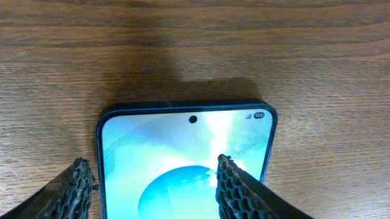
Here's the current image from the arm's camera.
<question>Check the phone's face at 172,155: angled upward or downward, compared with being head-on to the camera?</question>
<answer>down</answer>
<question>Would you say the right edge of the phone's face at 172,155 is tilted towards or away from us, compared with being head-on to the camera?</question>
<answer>away</answer>
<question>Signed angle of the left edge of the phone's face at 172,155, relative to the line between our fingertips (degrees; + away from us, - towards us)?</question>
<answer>-8</answer>
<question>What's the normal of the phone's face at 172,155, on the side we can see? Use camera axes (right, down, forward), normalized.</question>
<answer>(0.29, 0.41, -0.86)</answer>
